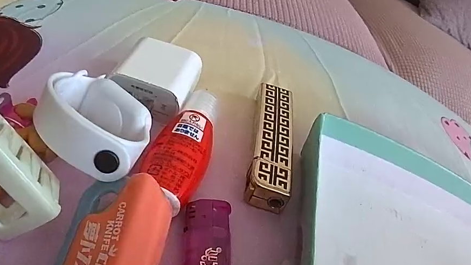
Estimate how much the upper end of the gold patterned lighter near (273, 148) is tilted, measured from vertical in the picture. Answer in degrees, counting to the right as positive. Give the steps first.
Ends: upper (276, 84); lower (265, 211)
Result: 5
